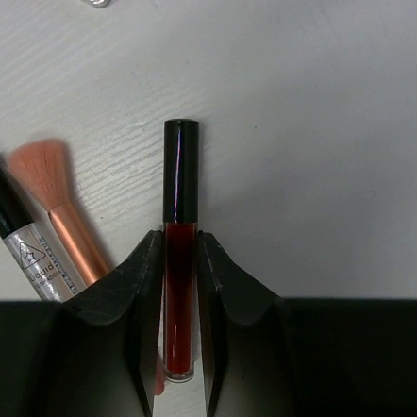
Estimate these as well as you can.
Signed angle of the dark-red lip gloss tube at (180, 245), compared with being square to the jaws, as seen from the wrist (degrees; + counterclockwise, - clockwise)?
-2

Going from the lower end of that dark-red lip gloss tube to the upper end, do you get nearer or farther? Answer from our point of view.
Nearer.

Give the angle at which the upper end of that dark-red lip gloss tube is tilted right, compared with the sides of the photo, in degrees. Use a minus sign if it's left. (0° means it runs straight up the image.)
1

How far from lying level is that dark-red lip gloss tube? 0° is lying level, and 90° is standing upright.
0°.

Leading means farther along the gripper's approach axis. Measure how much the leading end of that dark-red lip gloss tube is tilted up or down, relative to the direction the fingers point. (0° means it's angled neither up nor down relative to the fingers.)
Up by 47°.

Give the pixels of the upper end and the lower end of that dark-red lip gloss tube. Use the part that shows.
(182, 120) and (177, 381)

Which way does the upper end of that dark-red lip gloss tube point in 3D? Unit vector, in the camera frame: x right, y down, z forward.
(0.03, -0.99, -0.16)

